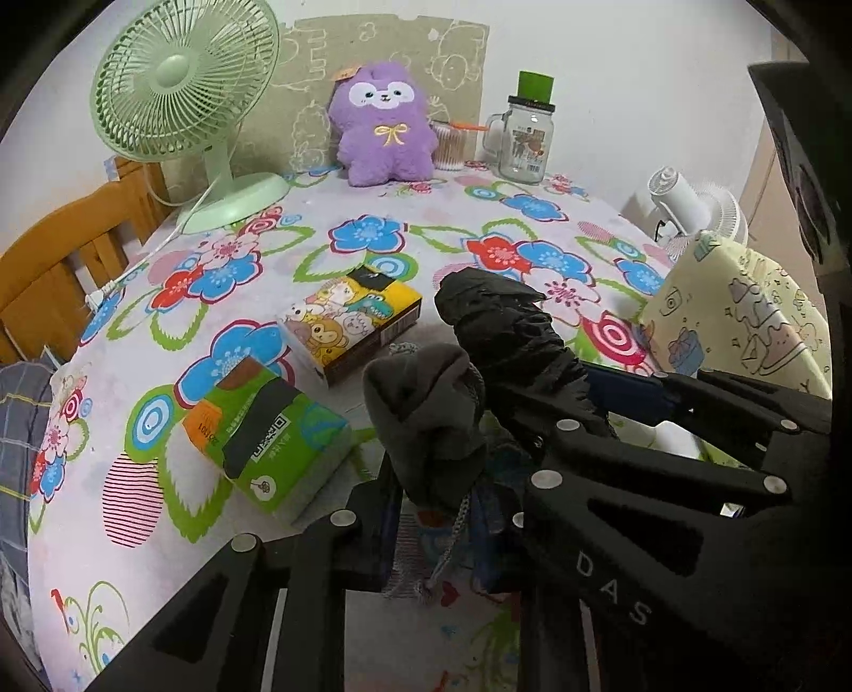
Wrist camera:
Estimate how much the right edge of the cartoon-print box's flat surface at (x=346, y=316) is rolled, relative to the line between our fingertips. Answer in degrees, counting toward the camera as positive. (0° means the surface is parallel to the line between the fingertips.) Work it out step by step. Normal (right, down, forward): [0.06, -0.65, -0.75]
Line between the fingertips: [1.00, 0.01, 0.00]
Result: -3
